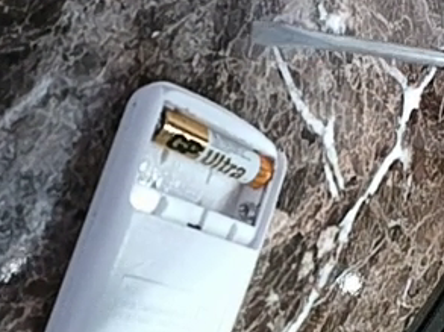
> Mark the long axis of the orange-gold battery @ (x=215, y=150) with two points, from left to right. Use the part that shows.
(x=158, y=121) and (x=271, y=178)
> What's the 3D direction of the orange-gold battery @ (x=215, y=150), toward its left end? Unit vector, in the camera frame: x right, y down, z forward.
x=-0.72, y=-0.34, z=-0.61
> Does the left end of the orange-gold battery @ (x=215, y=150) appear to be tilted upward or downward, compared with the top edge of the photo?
Up
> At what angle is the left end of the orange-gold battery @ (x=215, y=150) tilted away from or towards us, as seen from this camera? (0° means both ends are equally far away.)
Towards by 37 deg
